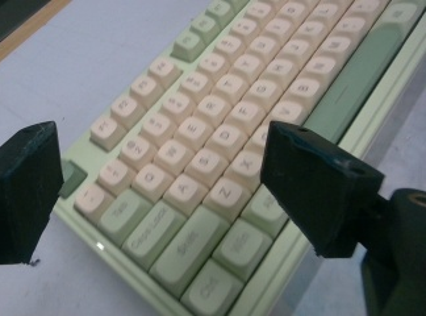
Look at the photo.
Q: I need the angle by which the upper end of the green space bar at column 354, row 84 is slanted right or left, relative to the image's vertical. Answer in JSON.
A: {"direction": "right", "degrees": 35}
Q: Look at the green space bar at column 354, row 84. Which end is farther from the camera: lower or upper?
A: upper
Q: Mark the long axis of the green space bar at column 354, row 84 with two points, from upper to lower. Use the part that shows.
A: column 397, row 23 and column 319, row 134
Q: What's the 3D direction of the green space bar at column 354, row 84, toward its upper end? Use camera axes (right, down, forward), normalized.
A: (0.57, -0.72, 0.39)
